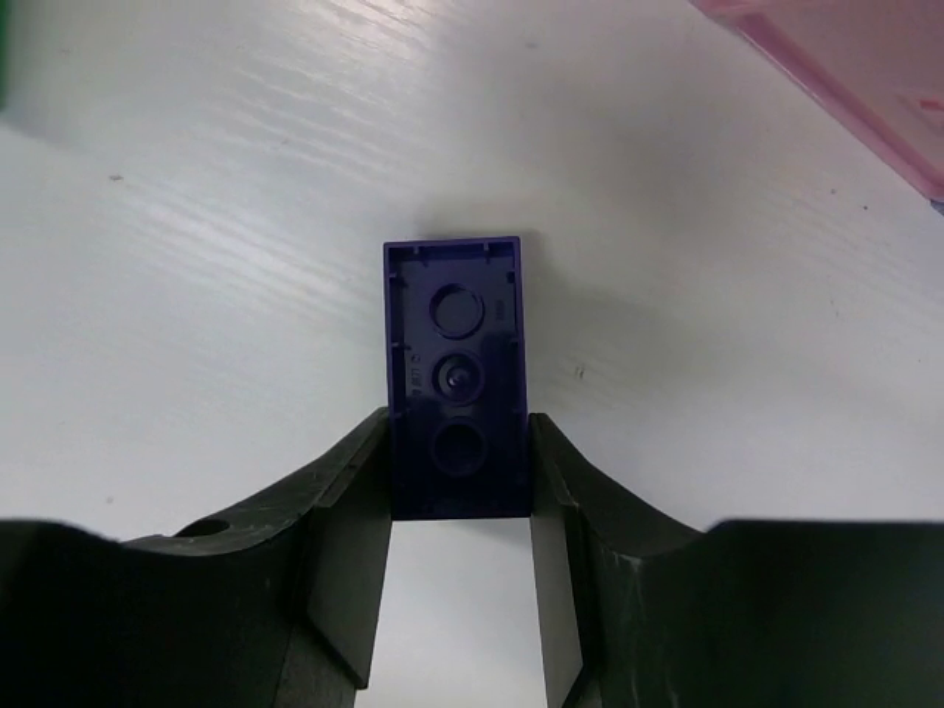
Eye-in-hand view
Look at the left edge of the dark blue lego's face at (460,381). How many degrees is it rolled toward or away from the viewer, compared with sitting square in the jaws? 0°
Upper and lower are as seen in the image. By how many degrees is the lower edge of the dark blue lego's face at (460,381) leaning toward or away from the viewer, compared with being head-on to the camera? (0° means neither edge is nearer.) Toward by 2°
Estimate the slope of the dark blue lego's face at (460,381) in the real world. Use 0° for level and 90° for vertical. 32°
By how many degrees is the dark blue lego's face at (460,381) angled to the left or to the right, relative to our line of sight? Left by 3°
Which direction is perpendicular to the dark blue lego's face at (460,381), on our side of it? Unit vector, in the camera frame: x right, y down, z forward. [-0.03, -0.08, -1.00]
